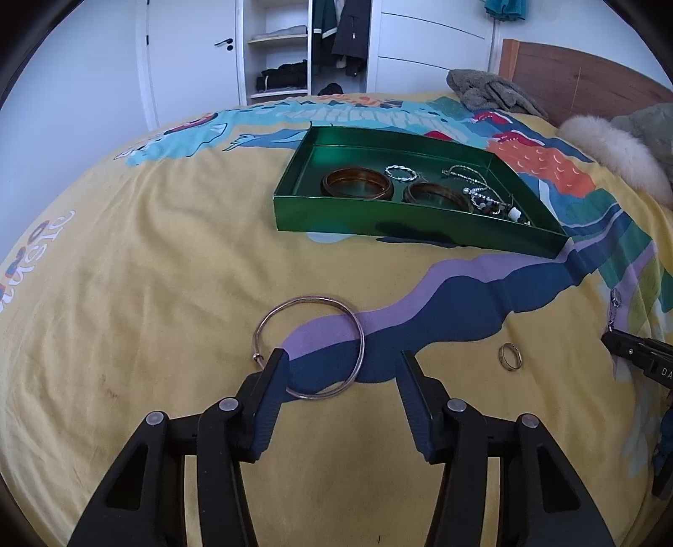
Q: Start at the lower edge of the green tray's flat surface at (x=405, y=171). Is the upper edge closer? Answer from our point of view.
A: no
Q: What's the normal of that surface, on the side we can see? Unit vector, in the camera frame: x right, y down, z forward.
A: x=0.03, y=-0.72, z=-0.69
